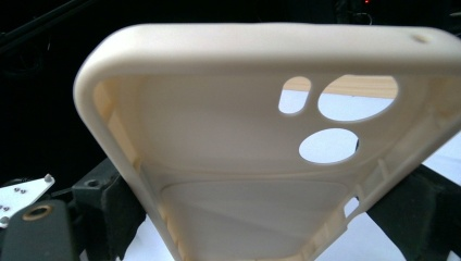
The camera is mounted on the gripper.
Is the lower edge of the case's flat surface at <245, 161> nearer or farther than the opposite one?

Farther.

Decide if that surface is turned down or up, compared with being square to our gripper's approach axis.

Down.

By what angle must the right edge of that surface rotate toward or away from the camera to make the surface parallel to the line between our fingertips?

Turn it toward the camera by 1°.

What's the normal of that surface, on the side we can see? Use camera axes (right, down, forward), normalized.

(0.01, 0.67, -0.74)

